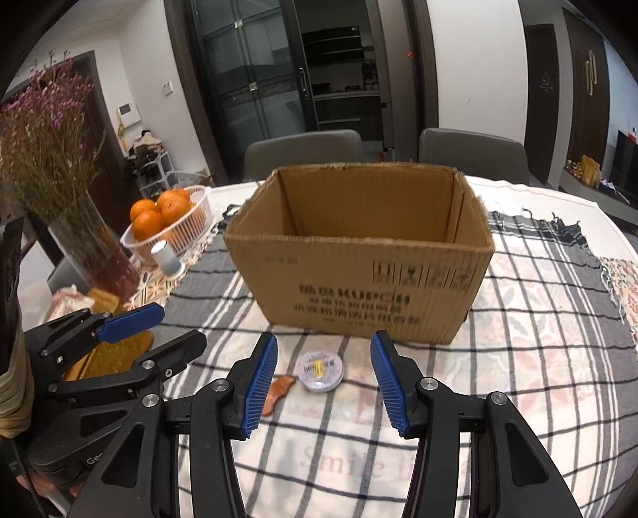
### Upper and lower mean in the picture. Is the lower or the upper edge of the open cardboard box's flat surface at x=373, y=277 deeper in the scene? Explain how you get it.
Normal (right, down, forward): (-0.26, 0.70, -0.67)
Result: The lower edge

